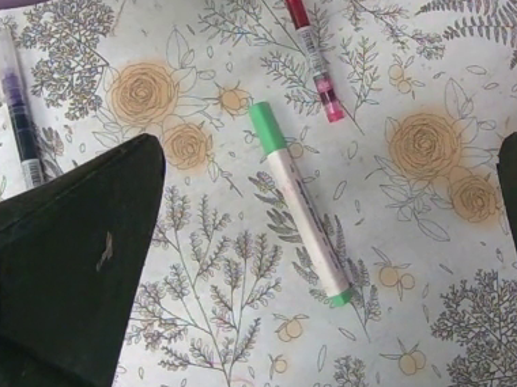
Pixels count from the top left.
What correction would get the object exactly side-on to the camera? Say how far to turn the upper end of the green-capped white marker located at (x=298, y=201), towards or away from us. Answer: Turn it towards us by 2 degrees
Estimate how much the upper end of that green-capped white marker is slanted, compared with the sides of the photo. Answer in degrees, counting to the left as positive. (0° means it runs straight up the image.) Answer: 24
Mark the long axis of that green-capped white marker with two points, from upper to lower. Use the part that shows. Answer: (x=255, y=104) and (x=343, y=304)
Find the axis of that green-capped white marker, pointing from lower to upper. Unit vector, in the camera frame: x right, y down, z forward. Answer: (-0.40, -0.91, 0.08)
